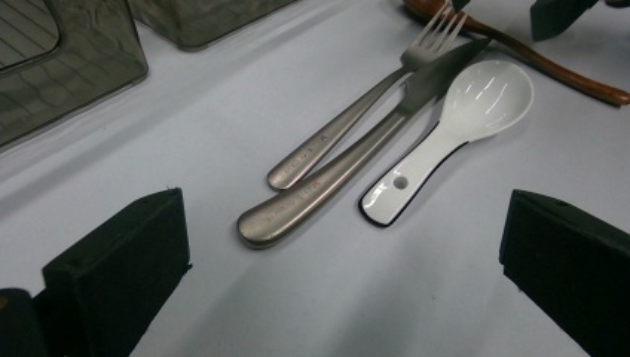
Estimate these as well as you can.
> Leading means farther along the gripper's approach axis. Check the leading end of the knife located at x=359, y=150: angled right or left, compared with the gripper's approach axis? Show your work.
Ends: right x=485, y=35; left x=250, y=249
Axis, left to right (right, down, forward): [0.65, -0.57, 0.50]
Fingers: [0.00, -0.30, 0.95]
Result: Right
